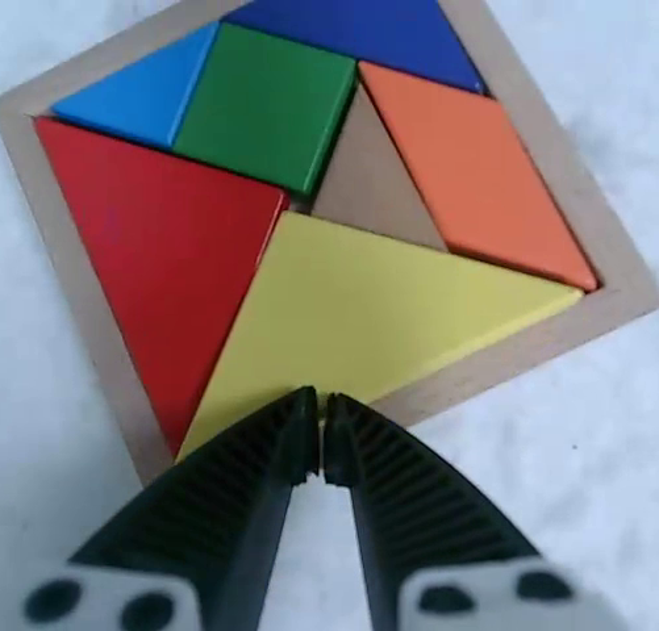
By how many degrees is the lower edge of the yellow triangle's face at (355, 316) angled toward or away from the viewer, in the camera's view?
toward the viewer by 7°
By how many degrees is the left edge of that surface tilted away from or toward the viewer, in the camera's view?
away from the viewer by 5°
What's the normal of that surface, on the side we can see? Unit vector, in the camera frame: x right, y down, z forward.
(-0.12, -0.13, -0.98)
